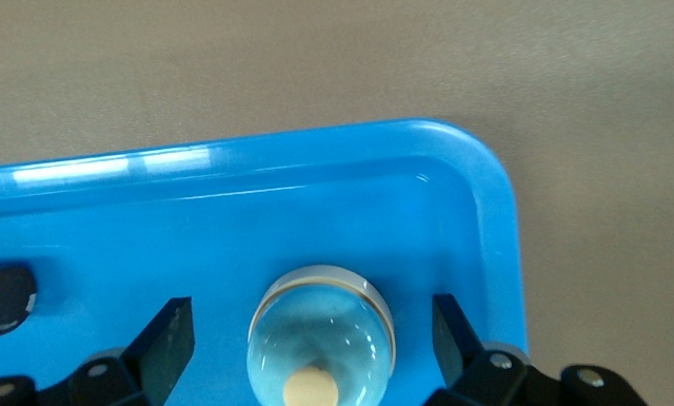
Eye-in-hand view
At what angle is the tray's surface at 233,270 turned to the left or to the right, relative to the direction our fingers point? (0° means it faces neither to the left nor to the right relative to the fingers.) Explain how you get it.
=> Normal (right, down, forward): x=-0.08, y=0.20, z=-0.98
Fingers: x=0.00, y=-0.23, z=0.97
Result: 5° left.
